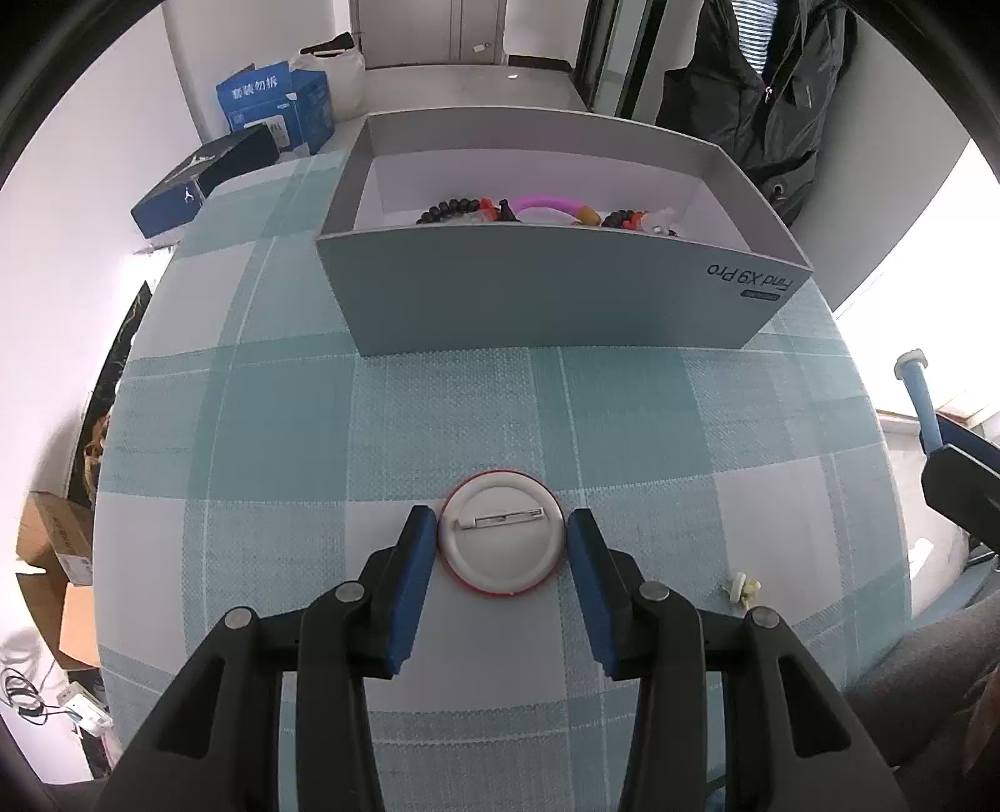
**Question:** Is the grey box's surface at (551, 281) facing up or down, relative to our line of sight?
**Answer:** Down

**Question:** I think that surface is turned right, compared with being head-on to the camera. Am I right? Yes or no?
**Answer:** Yes

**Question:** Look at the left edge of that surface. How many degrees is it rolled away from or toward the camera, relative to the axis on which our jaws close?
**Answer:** 6° toward

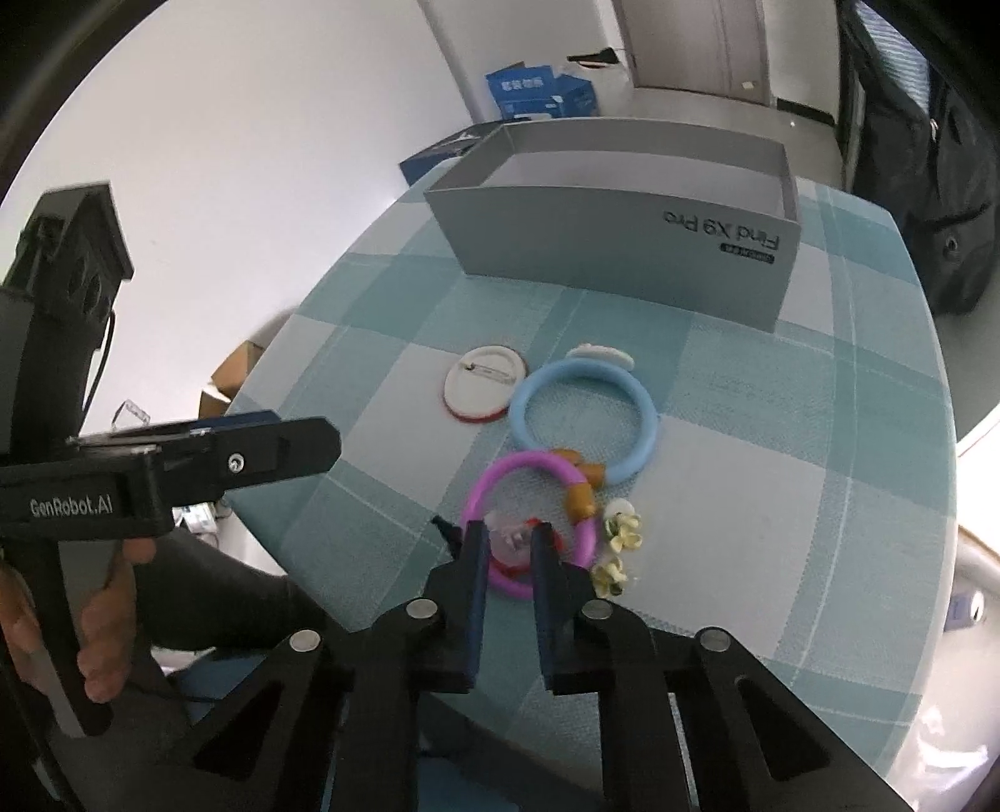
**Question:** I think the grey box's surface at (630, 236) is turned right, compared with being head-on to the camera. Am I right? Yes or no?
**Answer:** No

